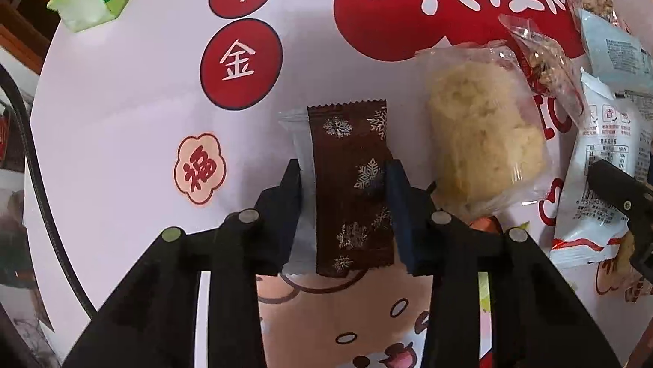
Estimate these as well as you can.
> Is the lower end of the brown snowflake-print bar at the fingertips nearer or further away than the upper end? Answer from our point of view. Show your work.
Ends: lower (356,276); upper (346,101)
Axis, upper to lower (right, down, forward): x=0.05, y=0.99, z=0.14
Result: further away
